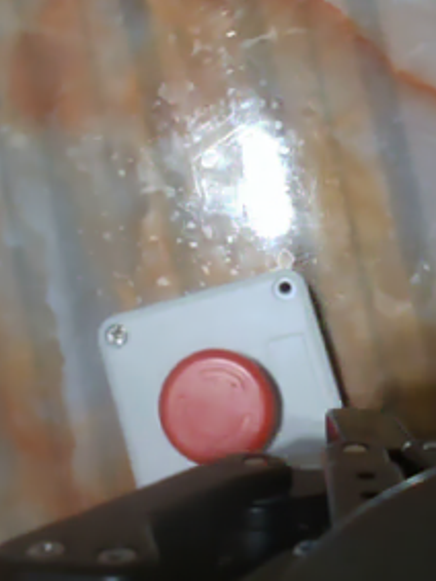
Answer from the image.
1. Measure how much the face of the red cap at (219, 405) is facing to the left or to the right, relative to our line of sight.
5° to the left.
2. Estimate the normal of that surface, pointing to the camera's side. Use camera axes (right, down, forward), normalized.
x=-0.08, y=-0.03, z=-1.00
